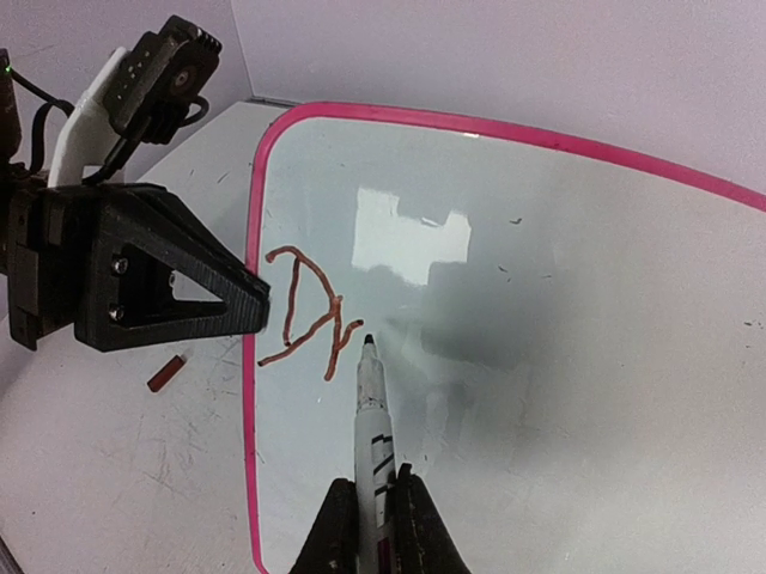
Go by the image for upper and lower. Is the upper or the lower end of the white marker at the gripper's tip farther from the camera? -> upper
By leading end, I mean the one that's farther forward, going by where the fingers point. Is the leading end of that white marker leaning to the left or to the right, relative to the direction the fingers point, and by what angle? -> left by 1 deg
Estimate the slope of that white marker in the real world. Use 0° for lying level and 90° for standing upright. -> 25 deg
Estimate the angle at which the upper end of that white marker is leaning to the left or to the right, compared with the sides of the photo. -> left by 1 deg
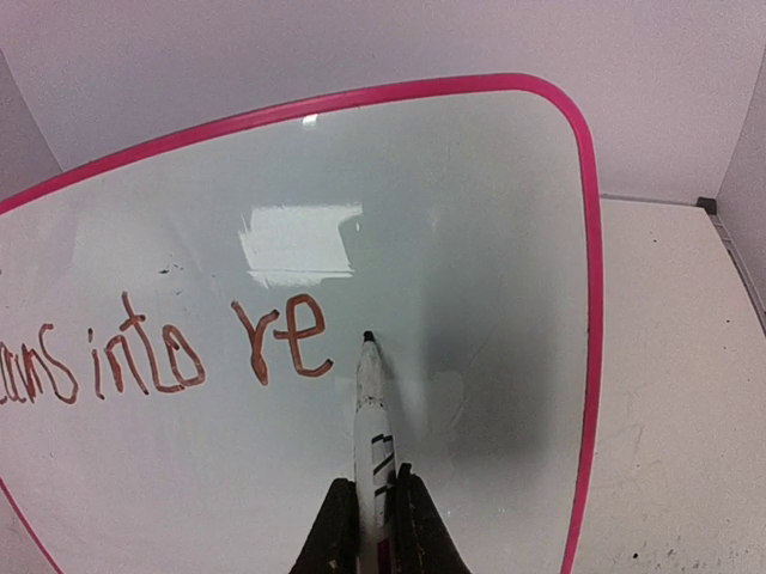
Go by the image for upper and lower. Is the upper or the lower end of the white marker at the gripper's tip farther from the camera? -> upper
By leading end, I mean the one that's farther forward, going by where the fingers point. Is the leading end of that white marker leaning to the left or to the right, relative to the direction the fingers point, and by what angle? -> left by 1 deg
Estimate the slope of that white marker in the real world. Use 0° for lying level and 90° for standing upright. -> 27 deg
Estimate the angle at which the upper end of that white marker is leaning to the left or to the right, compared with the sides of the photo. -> left by 2 deg
